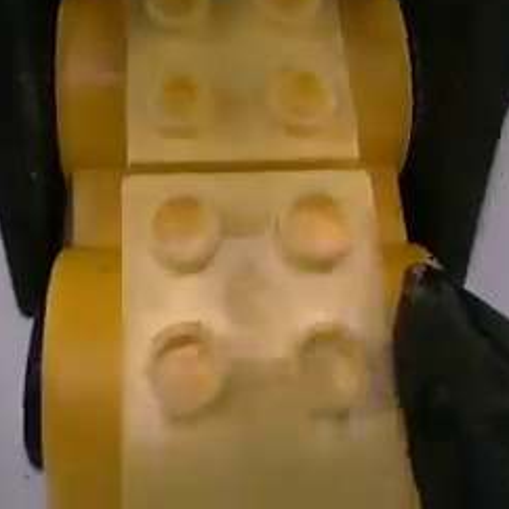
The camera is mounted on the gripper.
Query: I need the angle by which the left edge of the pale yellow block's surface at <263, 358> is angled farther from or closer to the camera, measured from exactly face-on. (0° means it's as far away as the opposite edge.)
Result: 5° closer
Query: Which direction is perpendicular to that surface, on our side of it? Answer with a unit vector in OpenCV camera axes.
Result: x=0.07, y=-0.12, z=-0.99
